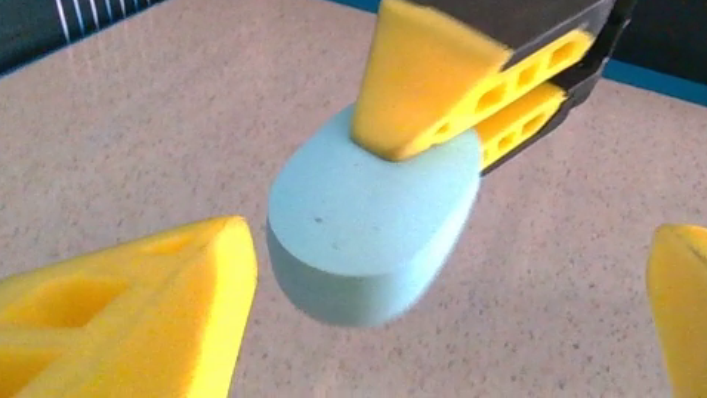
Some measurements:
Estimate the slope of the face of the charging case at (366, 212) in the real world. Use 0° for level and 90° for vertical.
7°

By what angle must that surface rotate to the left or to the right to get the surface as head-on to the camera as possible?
turn it 4° left

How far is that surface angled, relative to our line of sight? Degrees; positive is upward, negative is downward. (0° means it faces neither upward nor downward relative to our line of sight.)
38

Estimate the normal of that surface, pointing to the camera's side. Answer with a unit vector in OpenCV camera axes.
(0.05, -0.63, -0.78)

